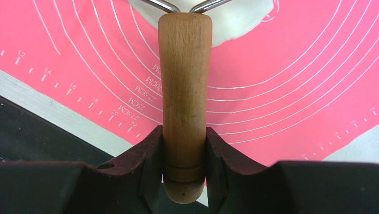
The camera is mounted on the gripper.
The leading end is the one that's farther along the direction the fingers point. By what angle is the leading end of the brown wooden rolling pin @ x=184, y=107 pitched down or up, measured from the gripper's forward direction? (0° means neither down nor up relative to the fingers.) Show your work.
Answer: Ends: upper x=182, y=12; lower x=186, y=203
Axis, lower to upper (right, down, forward): (-0.01, -0.95, -0.31)
Fingers: (-0.01, -0.77, 0.64)
Result: Up by 58 degrees
